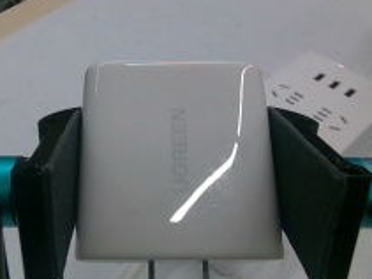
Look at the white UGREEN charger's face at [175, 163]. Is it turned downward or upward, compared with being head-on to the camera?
upward

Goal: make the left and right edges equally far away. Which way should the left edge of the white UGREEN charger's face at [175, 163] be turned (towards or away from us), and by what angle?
turn it away from us by 4°

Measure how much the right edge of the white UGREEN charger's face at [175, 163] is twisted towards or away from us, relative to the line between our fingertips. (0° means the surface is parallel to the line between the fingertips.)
towards us by 2°

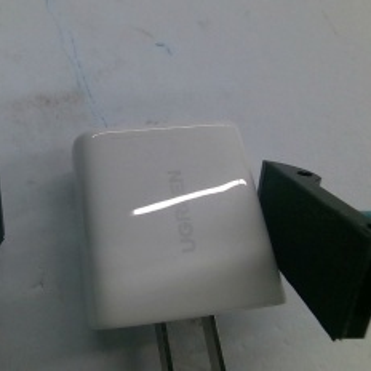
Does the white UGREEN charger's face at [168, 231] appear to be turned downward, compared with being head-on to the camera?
no

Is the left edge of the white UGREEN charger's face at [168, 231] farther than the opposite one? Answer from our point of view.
no

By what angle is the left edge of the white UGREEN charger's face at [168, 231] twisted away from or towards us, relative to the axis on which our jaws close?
towards us by 4°

